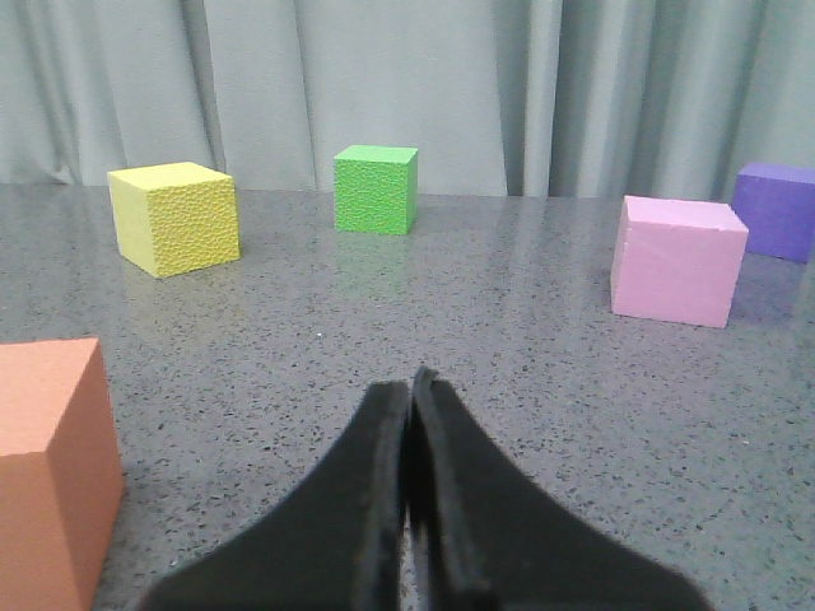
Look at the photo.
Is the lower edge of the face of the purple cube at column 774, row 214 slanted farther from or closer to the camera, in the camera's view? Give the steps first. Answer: Normal (right, down, forward): [-0.58, 0.33, -0.75]
Result: farther
